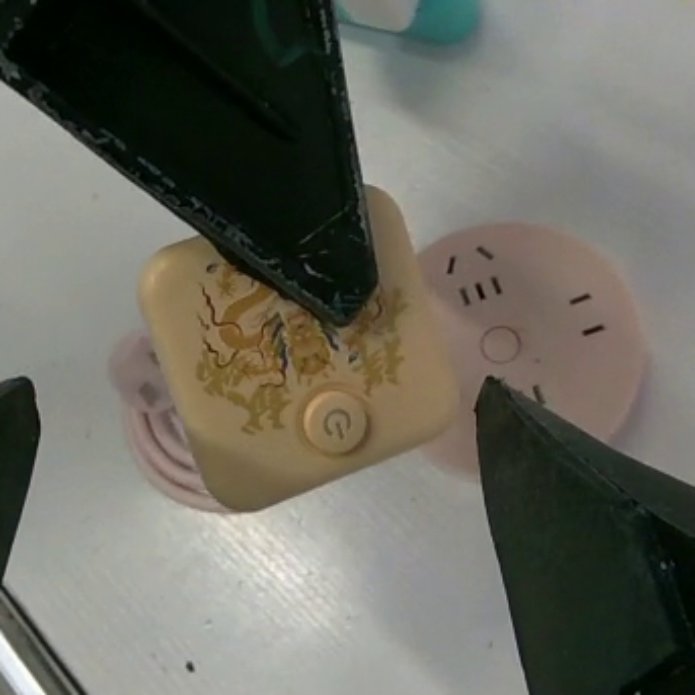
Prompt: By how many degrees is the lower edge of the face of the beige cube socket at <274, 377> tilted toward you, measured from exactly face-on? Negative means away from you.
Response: -6

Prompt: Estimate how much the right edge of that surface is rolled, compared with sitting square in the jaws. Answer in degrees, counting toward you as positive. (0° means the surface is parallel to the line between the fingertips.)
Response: -9

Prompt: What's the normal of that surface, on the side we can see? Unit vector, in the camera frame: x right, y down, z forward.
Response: [0.22, 0.07, -0.97]

